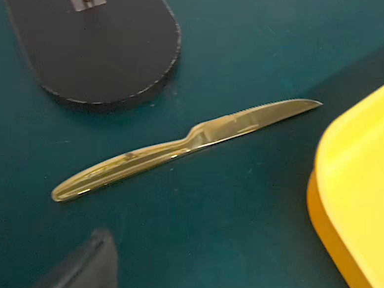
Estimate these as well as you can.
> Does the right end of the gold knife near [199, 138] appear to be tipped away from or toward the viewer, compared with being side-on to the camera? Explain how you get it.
Ends: right [318, 96]; left [50, 192]
Axis, left to right (right, down, forward): [0.95, -0.30, 0.11]
Result: away from the viewer
